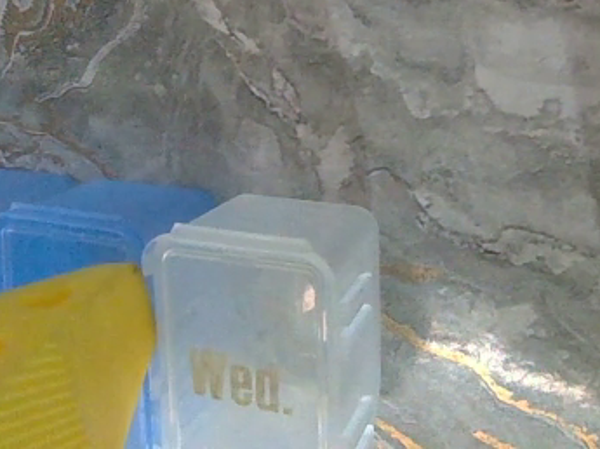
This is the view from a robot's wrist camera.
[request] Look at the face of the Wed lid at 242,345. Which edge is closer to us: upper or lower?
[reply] the upper edge
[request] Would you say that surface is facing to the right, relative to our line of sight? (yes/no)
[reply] no
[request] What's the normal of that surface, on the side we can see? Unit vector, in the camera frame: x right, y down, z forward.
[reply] [-0.30, 0.37, -0.88]
